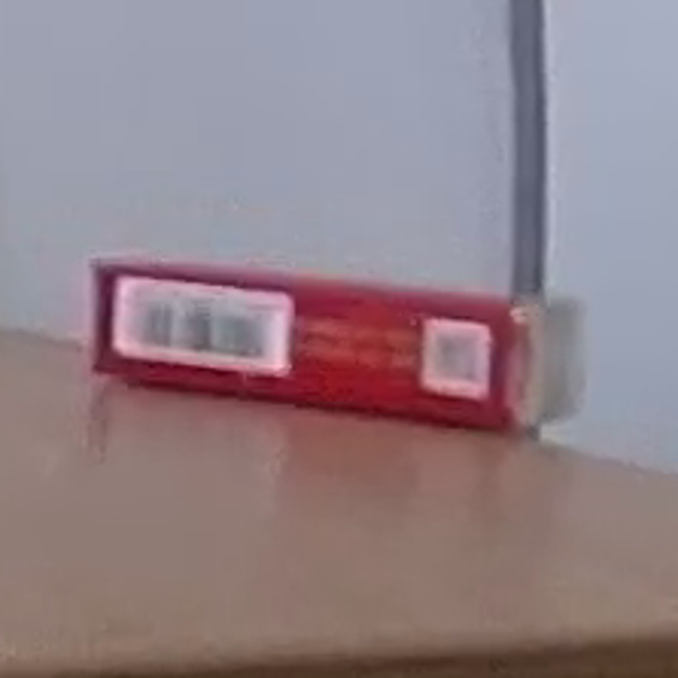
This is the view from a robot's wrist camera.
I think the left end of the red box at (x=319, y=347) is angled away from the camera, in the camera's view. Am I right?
yes
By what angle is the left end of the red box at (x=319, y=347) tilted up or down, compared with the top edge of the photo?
up by 8 deg
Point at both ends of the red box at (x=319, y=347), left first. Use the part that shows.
(x=87, y=317) and (x=549, y=381)
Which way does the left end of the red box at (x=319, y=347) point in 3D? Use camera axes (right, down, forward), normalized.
(-0.93, -0.10, 0.35)
